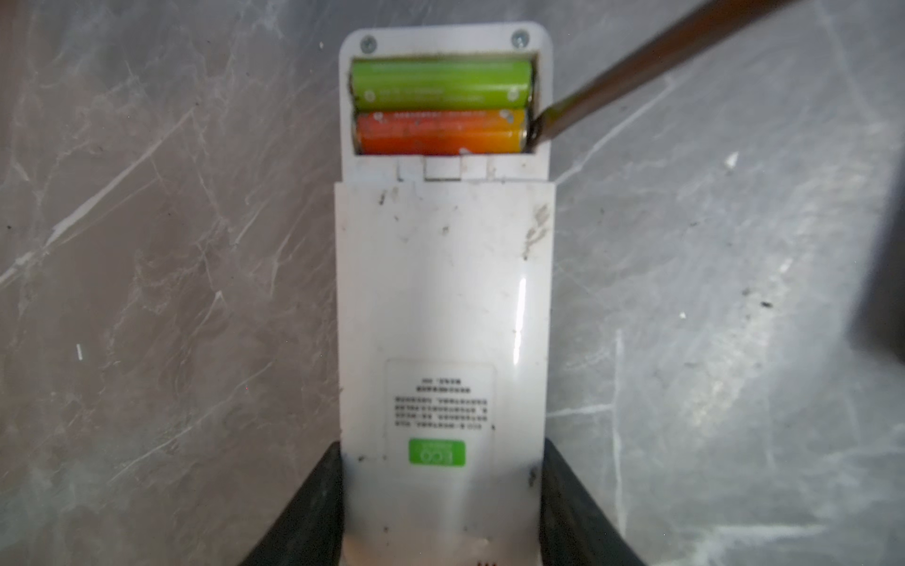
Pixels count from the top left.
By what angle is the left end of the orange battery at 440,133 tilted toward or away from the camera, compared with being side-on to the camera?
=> 6 deg away from the camera.
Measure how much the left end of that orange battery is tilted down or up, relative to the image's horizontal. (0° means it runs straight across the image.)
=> 0 deg.
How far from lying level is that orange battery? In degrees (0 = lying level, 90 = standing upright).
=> 13 deg.
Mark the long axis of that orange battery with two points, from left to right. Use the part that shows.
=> 354,134 and 527,133
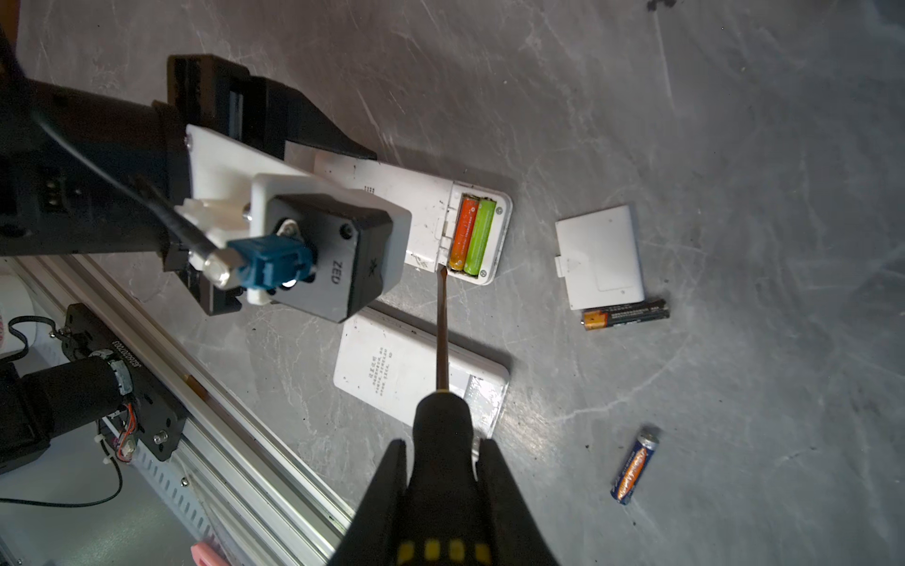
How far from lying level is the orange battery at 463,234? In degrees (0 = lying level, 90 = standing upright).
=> 0 deg.
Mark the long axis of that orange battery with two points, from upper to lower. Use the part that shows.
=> 472,196 and 454,270
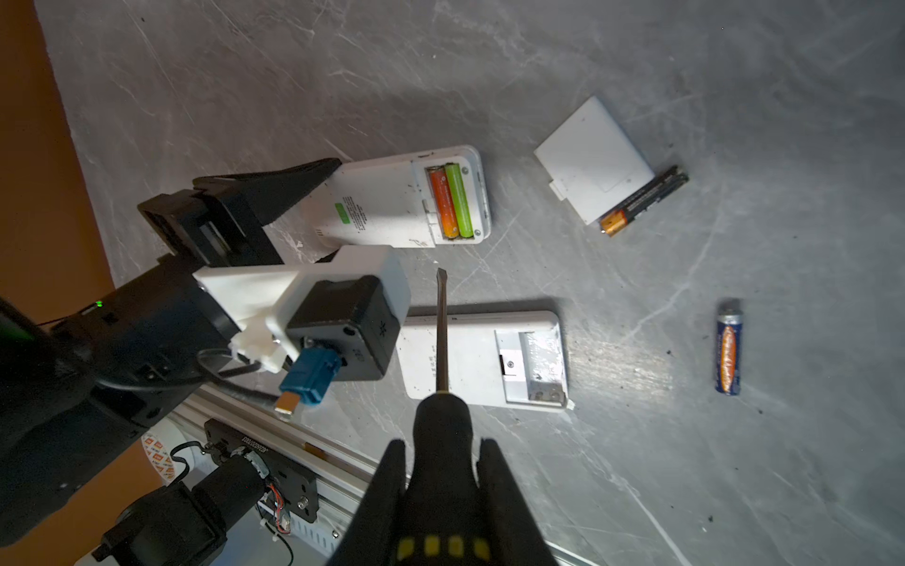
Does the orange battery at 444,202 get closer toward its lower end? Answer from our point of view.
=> No.
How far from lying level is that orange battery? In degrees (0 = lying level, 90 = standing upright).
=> 15 deg.
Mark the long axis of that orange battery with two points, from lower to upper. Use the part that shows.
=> 452,238 and 436,165
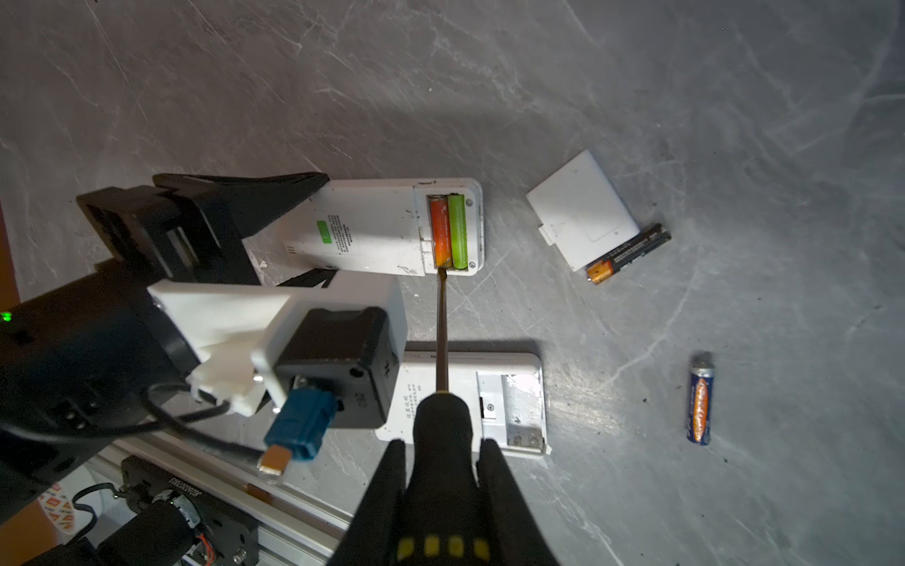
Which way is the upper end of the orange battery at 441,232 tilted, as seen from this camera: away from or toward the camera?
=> Toward the camera.
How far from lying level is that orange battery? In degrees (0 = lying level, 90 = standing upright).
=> 12 deg.
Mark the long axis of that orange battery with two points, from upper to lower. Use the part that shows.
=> 438,195 and 444,268
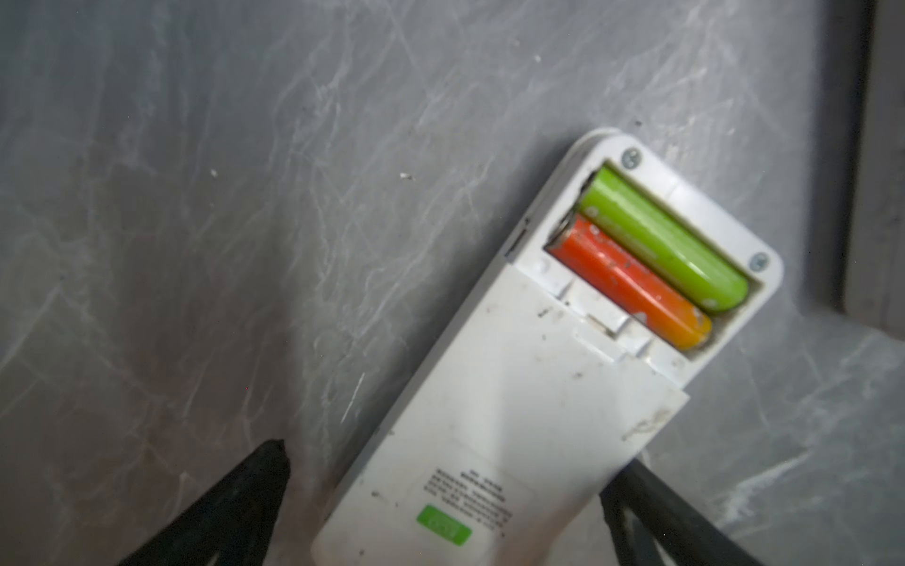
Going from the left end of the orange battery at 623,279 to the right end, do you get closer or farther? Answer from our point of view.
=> Farther.
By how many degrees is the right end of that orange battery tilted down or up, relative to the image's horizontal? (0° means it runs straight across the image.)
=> 39 deg down.
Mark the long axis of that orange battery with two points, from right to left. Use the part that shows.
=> 702,342 and 558,227
